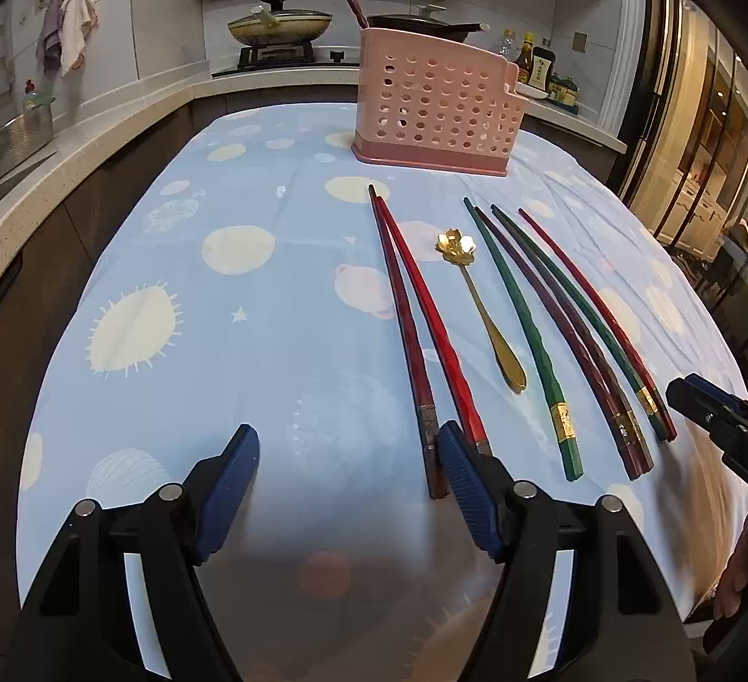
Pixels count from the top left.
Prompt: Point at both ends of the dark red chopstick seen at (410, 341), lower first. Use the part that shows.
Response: (439, 498) and (370, 185)

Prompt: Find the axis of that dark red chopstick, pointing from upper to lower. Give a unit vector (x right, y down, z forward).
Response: [0.11, 0.80, -0.59]

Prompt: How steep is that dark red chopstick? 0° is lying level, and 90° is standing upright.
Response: 1°

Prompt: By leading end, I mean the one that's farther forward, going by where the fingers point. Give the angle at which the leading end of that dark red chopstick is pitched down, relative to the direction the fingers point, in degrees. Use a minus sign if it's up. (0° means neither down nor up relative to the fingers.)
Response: -38

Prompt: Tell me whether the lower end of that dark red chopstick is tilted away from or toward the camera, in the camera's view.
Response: toward

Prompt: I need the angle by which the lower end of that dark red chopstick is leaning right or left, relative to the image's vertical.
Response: 12° right

